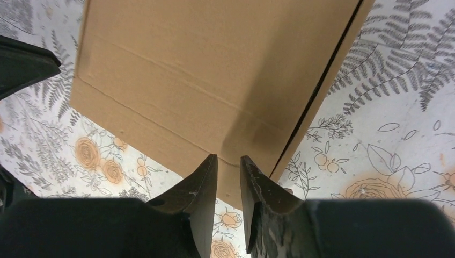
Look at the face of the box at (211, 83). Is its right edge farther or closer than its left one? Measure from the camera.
Closer

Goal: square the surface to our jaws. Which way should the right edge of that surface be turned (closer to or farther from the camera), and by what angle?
Turn it farther from the camera by 20 deg

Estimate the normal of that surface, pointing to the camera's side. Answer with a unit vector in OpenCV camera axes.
x=-0.35, y=0.16, z=-0.92

